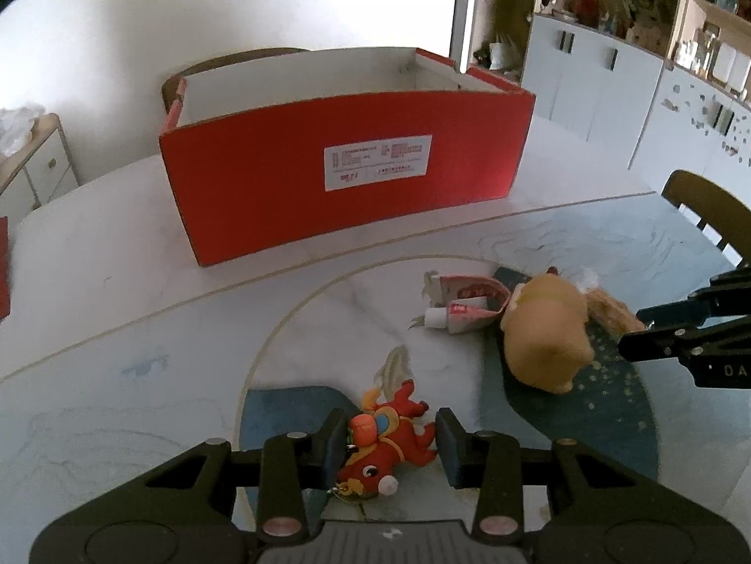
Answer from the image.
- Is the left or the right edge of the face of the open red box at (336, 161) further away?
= The right edge.
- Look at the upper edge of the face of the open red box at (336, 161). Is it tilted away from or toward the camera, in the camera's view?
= Toward the camera.
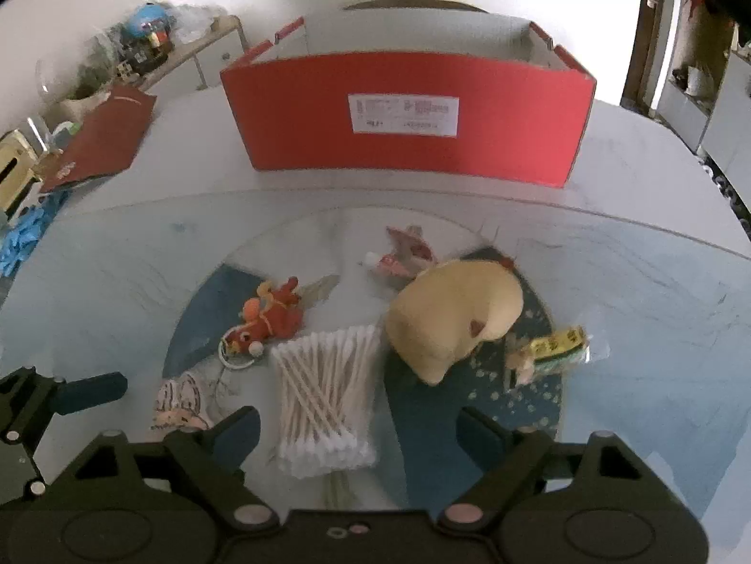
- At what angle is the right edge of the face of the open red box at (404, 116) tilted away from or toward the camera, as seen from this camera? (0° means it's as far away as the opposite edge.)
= 6° toward the camera.
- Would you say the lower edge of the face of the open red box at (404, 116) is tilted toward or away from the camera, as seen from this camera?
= Away from the camera.
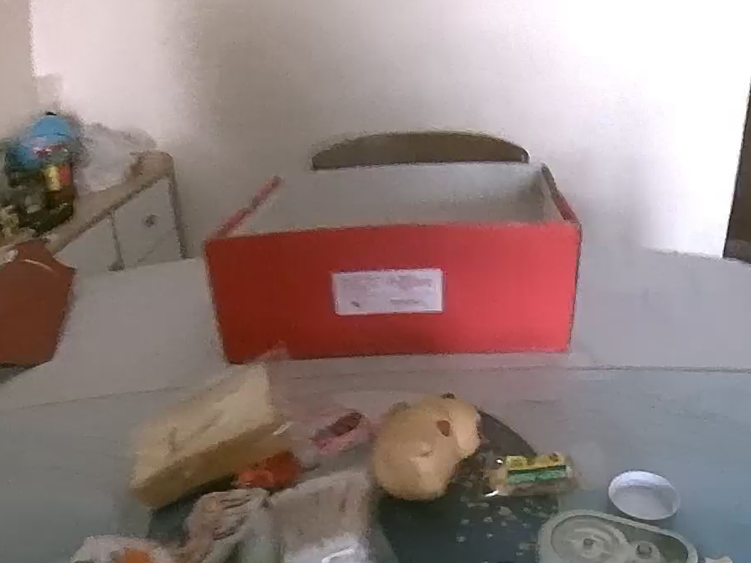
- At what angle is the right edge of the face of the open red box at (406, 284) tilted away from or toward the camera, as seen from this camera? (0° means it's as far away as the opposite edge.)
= 5° toward the camera.
